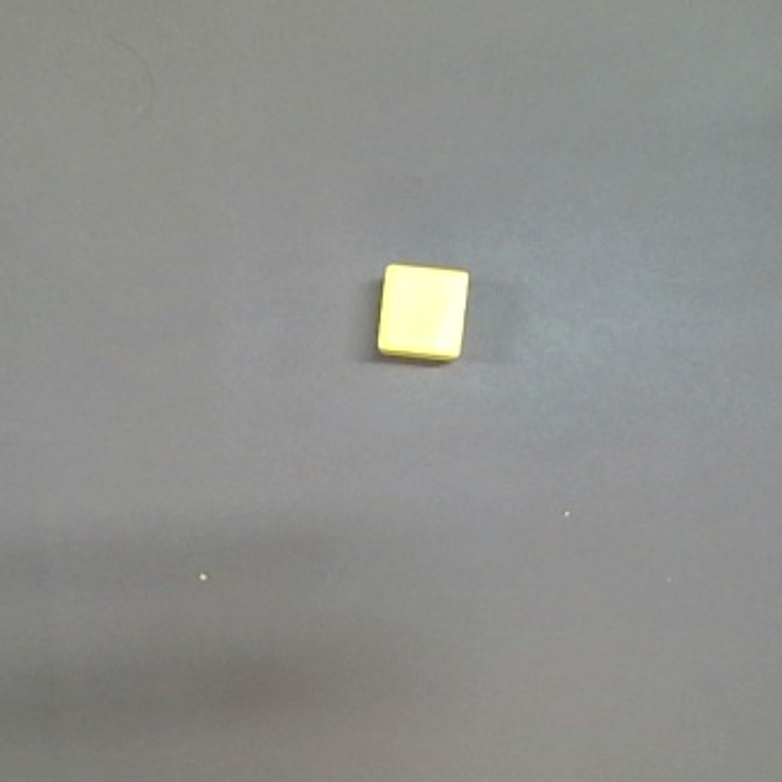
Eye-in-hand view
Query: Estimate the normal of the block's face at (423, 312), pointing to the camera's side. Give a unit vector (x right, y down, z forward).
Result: [-0.03, -0.02, -1.00]
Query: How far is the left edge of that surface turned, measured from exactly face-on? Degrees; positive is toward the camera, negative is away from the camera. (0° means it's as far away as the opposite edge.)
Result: 0
